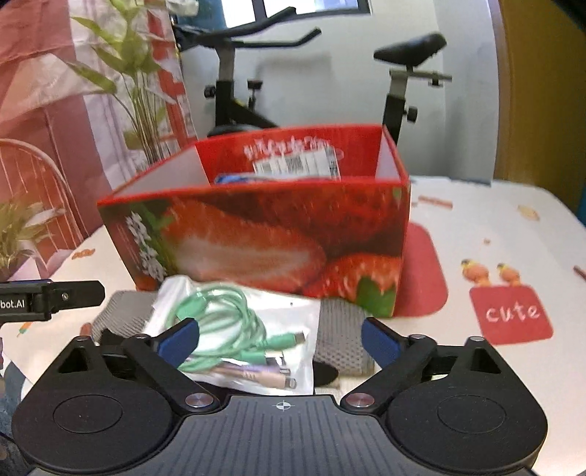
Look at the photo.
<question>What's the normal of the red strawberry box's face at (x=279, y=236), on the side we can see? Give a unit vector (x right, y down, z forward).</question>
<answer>(-0.24, 0.54, -0.81)</answer>
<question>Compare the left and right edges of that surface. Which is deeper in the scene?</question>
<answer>left</answer>
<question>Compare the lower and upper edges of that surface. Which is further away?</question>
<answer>lower</answer>
